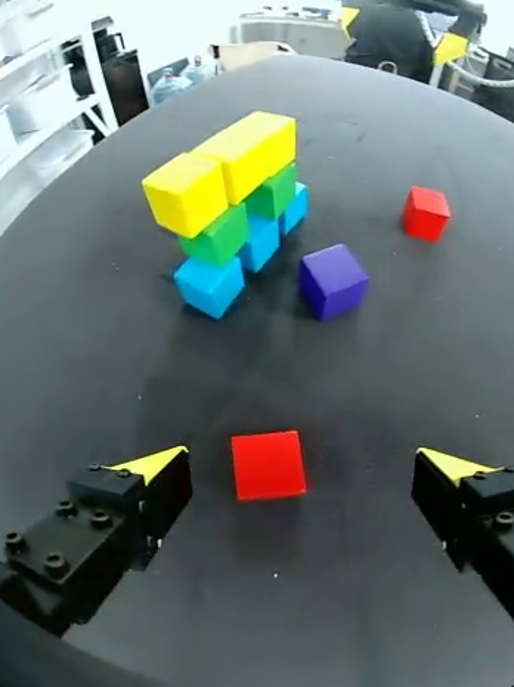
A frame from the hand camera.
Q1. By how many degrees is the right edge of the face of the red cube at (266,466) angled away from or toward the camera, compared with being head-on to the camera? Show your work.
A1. Normal (right, down, forward): (-0.09, -0.43, -0.90)
Result: Toward by 4°.

